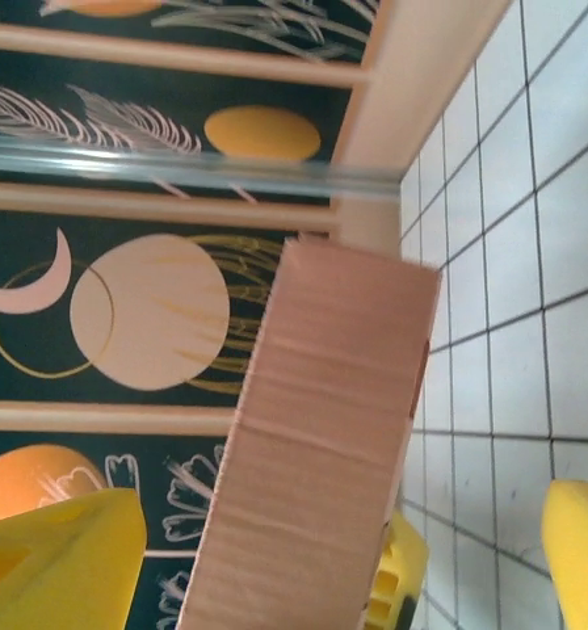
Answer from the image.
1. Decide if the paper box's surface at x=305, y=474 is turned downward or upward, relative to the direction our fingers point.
Up
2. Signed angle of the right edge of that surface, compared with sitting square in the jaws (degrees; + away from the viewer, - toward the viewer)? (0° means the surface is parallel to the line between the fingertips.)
-1
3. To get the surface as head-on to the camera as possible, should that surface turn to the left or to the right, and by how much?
Turn it 4° right
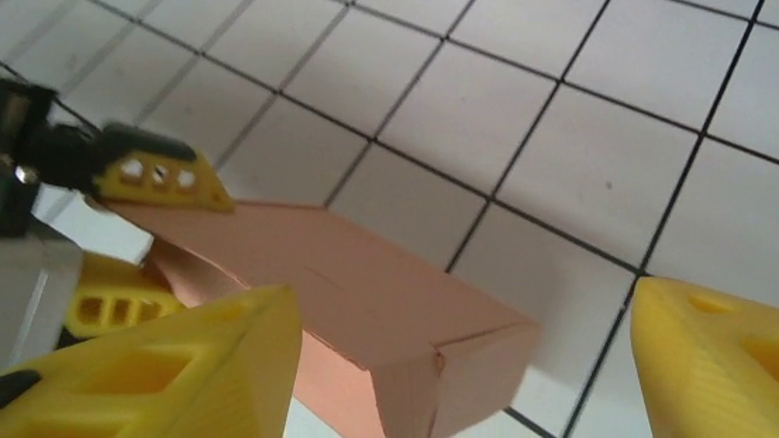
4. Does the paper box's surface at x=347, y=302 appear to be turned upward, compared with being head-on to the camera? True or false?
True
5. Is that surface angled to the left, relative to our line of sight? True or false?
False
